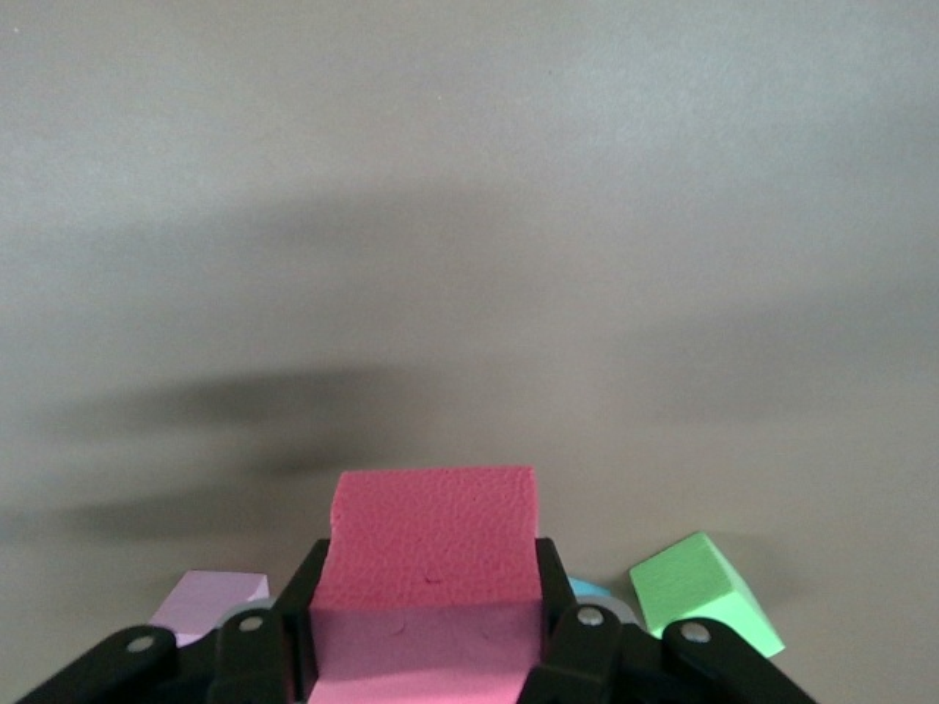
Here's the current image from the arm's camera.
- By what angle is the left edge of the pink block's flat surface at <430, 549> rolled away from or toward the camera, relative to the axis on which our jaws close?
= toward the camera by 1°
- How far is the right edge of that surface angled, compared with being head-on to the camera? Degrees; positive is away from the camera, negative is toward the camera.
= -3
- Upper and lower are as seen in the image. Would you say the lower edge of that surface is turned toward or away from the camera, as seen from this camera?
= toward the camera
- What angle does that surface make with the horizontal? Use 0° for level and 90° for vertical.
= 90°
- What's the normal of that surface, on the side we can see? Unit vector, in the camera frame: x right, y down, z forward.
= [0.00, -0.95, -0.31]
